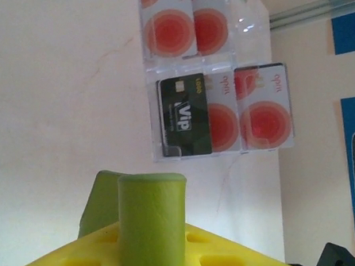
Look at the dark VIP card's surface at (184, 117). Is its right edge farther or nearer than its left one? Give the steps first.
Normal (right, down, forward): x=-0.20, y=-0.04, z=-0.98
Result: nearer
